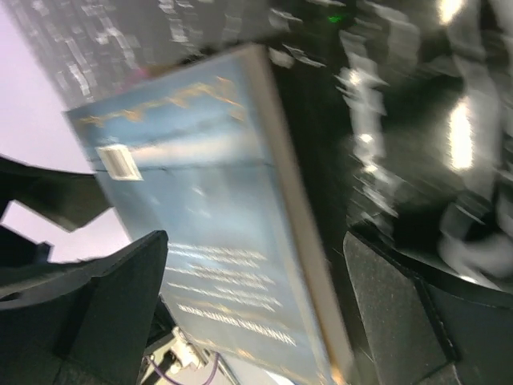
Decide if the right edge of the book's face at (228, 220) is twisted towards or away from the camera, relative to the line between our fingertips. Towards
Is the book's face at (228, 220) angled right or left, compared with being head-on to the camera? Left
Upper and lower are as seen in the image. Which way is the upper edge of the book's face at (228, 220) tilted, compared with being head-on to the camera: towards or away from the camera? Towards
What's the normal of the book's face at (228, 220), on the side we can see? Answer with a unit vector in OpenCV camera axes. x=-0.50, y=0.48, z=-0.72
